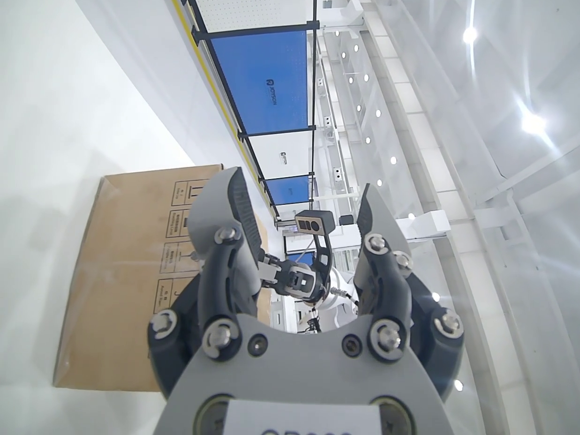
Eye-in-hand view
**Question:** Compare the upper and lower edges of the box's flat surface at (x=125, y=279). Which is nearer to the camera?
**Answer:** Lower.

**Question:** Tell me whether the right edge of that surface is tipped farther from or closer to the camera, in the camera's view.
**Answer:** Closer.

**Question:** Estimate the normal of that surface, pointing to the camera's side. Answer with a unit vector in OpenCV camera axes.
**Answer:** [-0.09, -0.32, -0.94]

